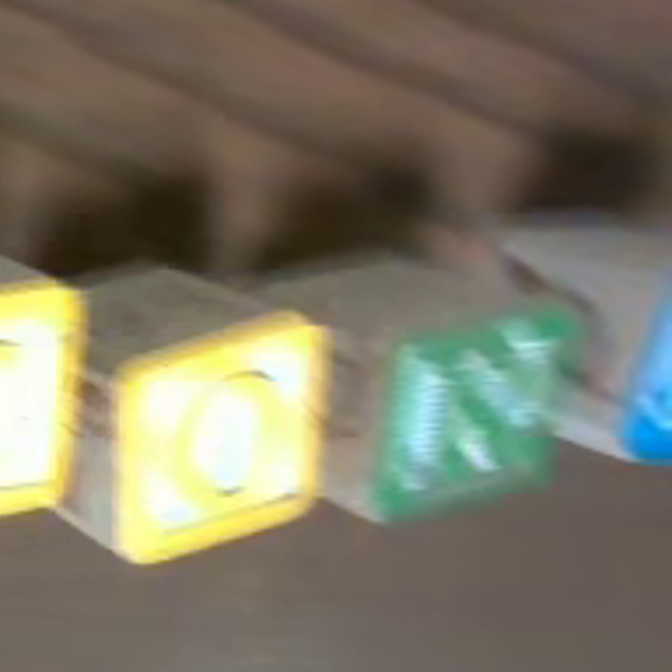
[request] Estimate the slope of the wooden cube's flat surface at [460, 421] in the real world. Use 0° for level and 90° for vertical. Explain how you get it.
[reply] Normal (right, down, forward): [0.70, 0.28, -0.66]
Up: [0.71, 0.30, -0.64]
Result: 2°
